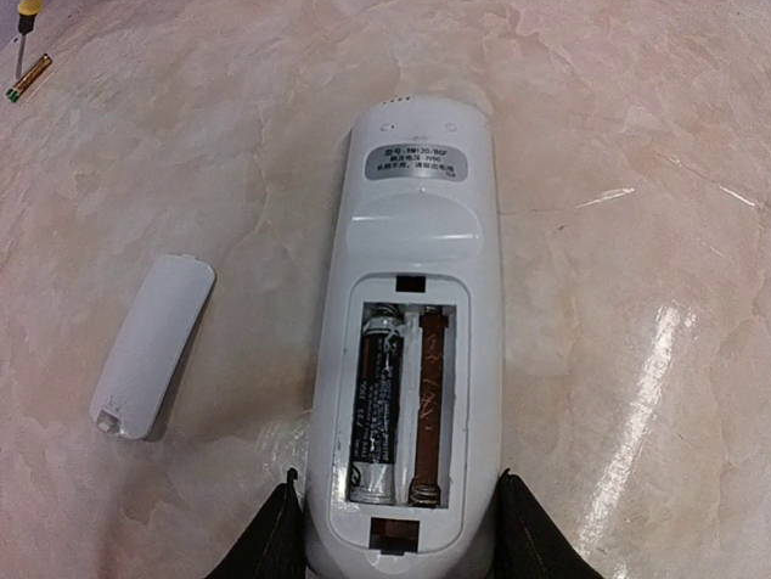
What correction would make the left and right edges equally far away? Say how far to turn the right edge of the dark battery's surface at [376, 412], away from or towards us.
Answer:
Turn it 5 degrees away from us.
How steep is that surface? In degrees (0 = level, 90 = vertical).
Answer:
3 degrees.
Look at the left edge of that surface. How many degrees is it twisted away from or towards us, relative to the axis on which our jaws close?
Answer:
2 degrees away from us.
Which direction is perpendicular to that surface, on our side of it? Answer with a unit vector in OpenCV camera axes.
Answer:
(-0.06, -0.40, -0.92)
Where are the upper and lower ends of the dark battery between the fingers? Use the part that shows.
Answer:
[382, 304] and [371, 503]
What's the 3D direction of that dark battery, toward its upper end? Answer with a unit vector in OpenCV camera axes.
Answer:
(0.05, -0.92, 0.40)
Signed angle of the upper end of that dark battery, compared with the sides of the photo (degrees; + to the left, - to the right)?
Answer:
-3
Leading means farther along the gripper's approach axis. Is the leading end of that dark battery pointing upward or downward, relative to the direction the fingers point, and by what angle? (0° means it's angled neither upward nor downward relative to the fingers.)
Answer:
40 degrees upward.
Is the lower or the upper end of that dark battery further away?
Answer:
The upper end.
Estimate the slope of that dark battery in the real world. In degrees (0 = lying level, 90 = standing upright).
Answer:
2 degrees.
